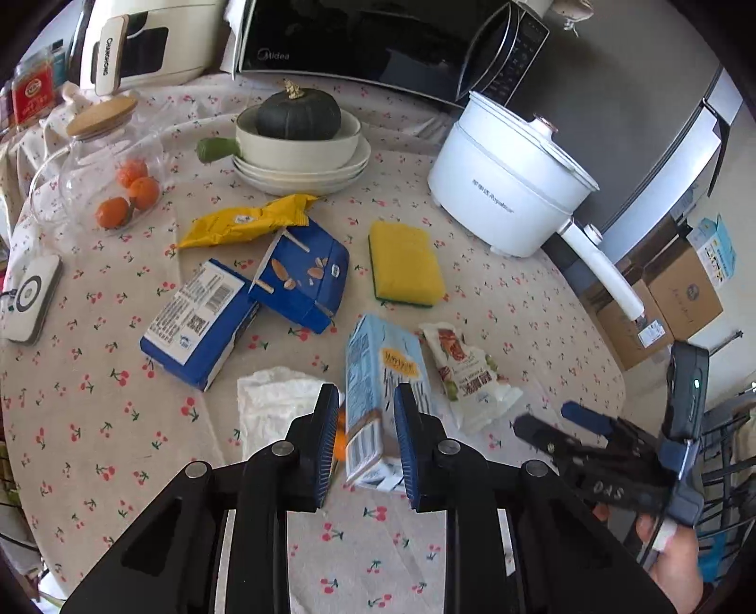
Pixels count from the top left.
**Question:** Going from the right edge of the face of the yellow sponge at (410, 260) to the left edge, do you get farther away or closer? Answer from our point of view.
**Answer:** Closer.

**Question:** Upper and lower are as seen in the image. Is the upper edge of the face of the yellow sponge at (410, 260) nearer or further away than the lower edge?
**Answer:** Further away.

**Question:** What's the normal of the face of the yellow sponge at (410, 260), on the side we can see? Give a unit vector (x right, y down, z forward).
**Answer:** x=0.32, y=-0.48, z=-0.82

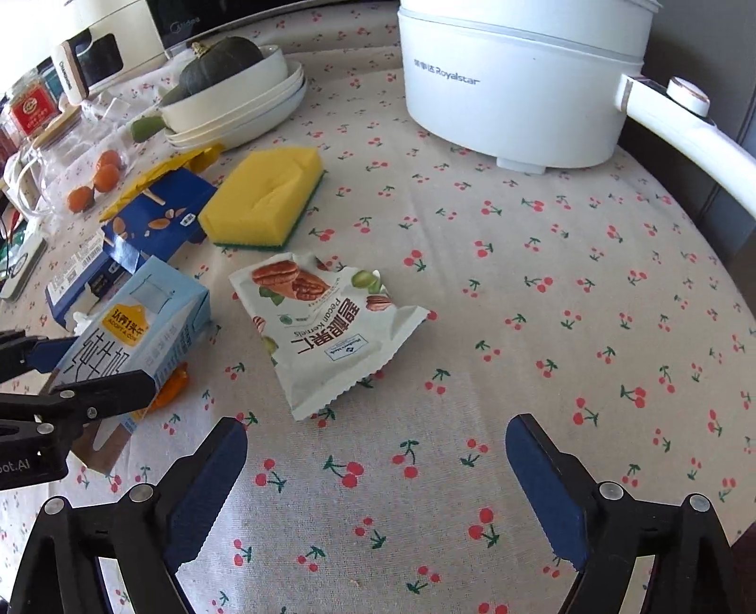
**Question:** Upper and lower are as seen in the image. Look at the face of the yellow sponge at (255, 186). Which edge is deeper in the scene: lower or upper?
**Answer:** Upper.

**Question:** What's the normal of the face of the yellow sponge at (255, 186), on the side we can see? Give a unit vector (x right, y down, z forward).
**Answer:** x=0.03, y=-0.47, z=-0.88

